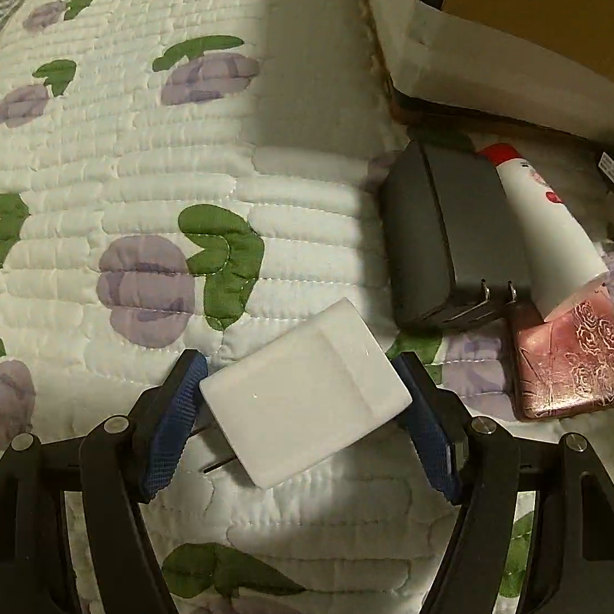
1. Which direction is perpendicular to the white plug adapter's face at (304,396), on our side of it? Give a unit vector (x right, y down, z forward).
[-0.01, -0.29, -0.96]
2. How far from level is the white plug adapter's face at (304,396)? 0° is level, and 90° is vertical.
6°.
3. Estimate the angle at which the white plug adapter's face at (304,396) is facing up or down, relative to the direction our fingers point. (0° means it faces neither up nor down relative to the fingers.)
38° up.
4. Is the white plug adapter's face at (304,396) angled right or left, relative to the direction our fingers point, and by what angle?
4° left.
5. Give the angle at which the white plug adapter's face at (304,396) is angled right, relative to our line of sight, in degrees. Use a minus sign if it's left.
-1
